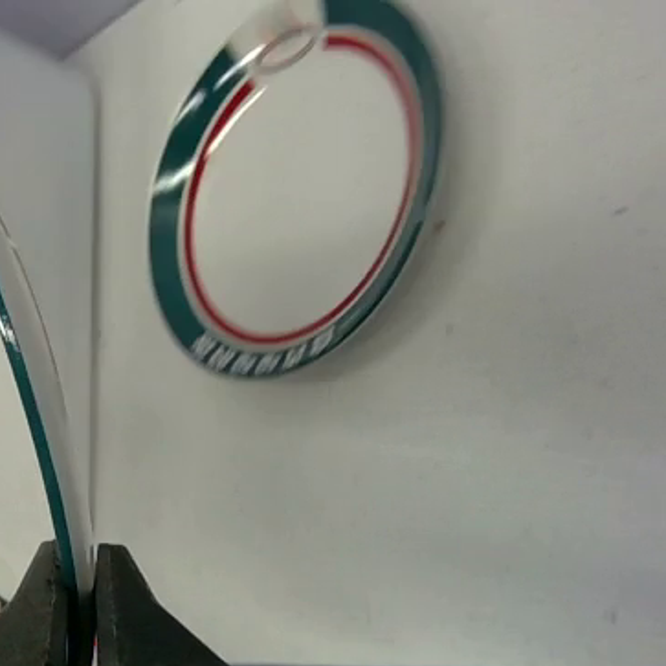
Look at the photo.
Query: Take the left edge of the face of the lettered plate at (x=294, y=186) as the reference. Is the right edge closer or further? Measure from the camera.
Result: Closer
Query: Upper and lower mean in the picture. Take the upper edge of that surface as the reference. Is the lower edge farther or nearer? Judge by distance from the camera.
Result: Nearer
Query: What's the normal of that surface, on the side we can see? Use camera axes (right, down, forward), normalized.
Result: (-0.62, -0.10, -0.77)
